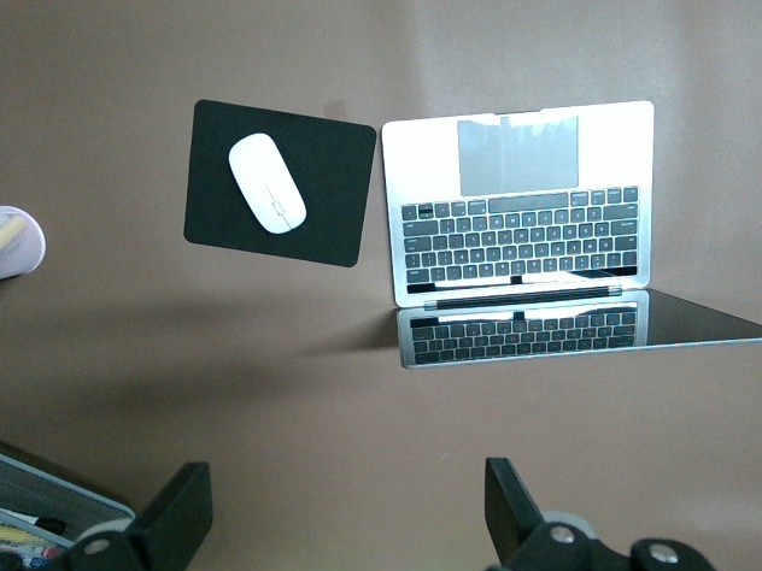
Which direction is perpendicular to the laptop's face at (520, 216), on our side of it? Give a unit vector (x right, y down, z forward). (0.01, 0.16, -0.99)
